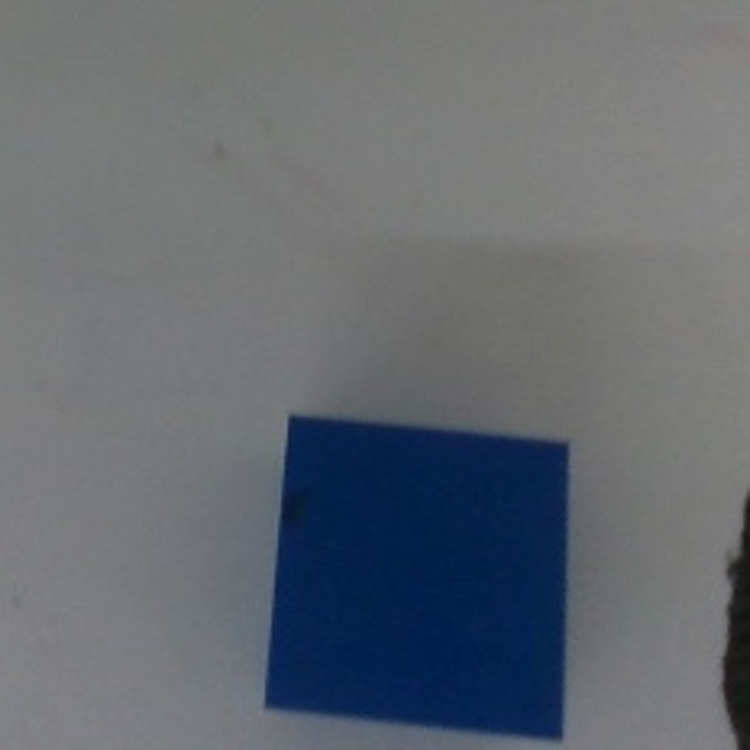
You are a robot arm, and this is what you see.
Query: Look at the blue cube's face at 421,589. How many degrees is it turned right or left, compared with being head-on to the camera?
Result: Right by 5°
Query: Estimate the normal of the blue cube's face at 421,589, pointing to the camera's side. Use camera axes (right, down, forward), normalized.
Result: (0.06, -0.24, -0.97)
